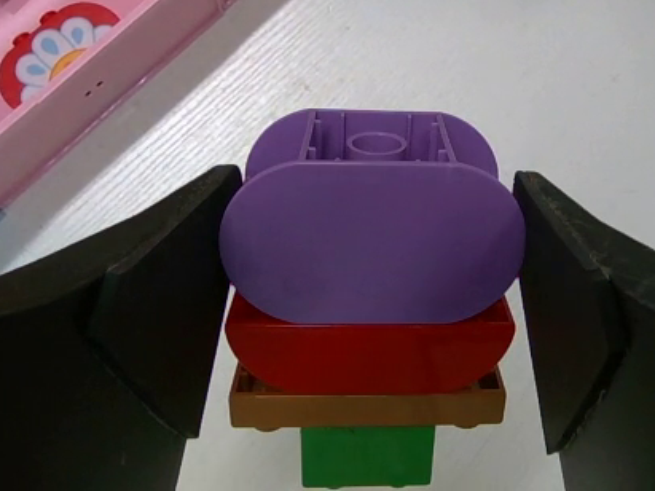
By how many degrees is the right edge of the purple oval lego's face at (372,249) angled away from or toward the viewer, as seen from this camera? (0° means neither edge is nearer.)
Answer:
0 degrees
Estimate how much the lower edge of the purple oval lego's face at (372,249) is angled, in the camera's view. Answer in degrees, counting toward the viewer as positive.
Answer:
-30
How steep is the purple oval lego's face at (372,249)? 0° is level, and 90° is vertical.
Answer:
28 degrees
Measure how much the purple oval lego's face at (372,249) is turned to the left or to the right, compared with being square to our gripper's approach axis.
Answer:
3 degrees to the right
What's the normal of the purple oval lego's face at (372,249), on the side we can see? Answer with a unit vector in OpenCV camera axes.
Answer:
(-0.06, 0.50, -0.87)
